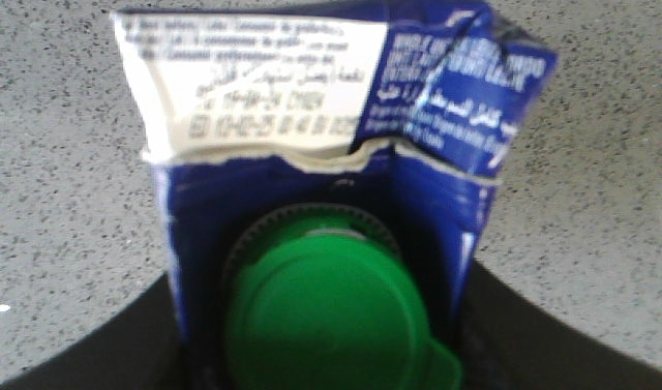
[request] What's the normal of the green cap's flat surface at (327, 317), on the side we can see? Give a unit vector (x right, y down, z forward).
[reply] [0.04, 0.20, -0.98]
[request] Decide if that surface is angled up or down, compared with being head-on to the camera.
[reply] down
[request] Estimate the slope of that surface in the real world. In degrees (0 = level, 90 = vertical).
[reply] 9 degrees
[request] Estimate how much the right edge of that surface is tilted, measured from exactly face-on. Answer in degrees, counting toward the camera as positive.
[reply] -2
